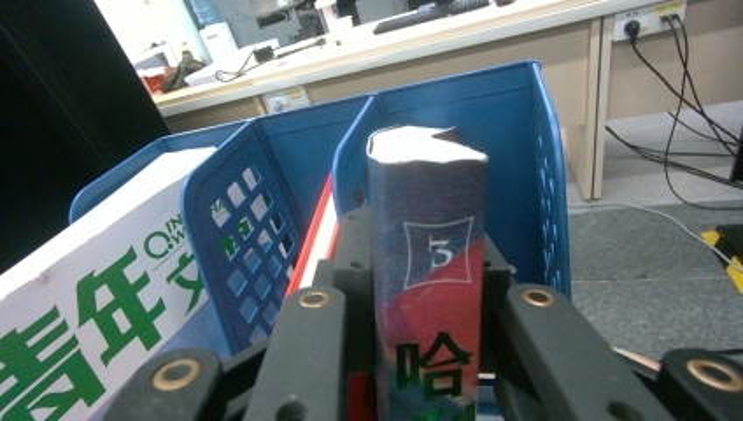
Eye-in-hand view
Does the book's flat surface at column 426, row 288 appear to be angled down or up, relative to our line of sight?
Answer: Down
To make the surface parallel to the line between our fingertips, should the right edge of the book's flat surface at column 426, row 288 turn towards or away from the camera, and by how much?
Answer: Turn it towards the camera by 3°
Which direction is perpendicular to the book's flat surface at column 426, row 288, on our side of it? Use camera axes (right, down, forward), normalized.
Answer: x=0.05, y=0.25, z=-0.97
